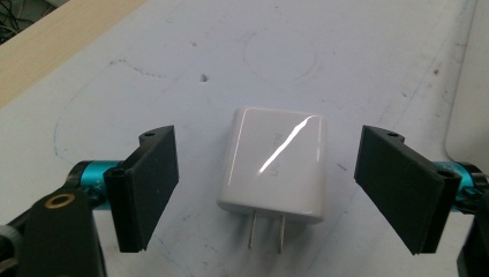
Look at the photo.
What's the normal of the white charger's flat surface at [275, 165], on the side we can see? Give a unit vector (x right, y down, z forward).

(-0.03, -0.42, -0.91)

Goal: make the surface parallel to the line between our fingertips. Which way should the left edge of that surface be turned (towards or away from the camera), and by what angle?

turn it towards the camera by 2°

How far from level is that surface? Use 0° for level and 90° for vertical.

1°

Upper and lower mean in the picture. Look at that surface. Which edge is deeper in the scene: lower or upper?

upper

